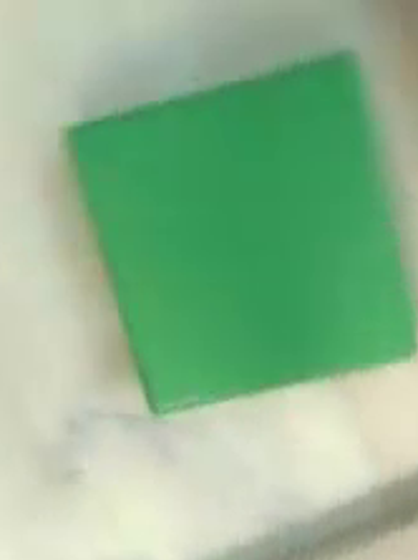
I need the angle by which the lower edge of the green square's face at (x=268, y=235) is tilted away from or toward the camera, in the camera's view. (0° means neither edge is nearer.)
Away by 7°.
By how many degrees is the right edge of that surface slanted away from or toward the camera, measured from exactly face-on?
Toward by 3°.
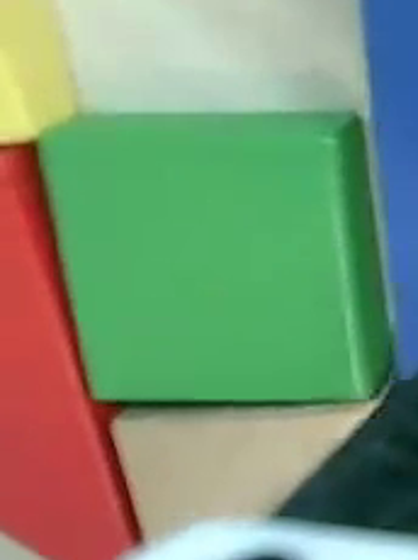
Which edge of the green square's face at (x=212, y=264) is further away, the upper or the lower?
Lower.
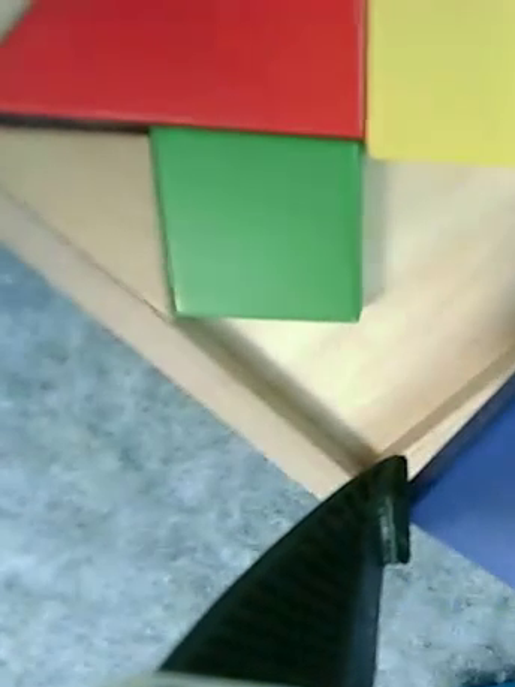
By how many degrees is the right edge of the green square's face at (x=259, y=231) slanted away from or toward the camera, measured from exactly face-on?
Toward by 11°.
